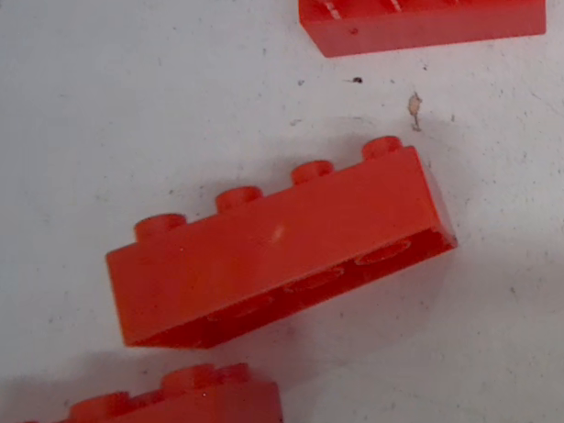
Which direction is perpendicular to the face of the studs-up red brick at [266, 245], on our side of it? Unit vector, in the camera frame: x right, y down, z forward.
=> (-0.34, -0.21, -0.92)
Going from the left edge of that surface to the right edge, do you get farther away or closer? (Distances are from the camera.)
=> Closer.
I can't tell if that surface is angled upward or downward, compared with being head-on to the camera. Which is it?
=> Upward.
